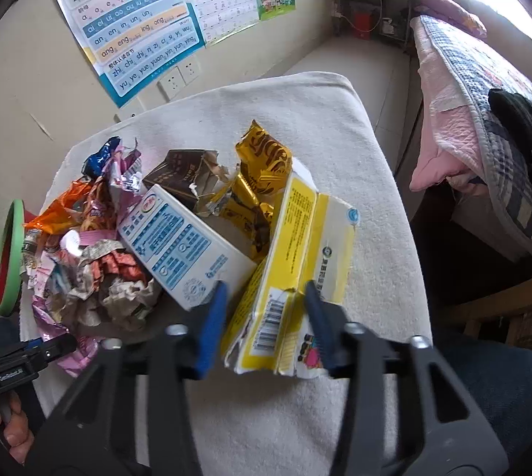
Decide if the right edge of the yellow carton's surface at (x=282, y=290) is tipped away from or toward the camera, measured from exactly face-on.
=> away from the camera
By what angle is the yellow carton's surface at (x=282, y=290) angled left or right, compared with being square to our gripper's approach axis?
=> 30 degrees right
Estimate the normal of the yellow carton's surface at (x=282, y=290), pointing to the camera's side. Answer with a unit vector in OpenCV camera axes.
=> [0.47, -0.14, -0.87]
